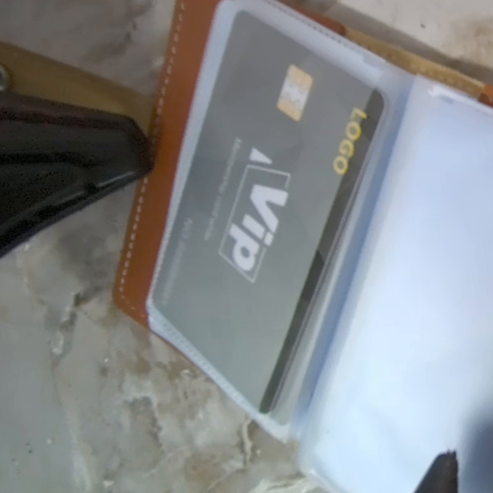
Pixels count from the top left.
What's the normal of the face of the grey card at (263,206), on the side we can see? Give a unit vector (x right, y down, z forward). [-0.81, 0.06, -0.58]
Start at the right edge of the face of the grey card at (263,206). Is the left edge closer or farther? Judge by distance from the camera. farther
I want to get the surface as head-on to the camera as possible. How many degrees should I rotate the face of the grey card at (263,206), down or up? 0°
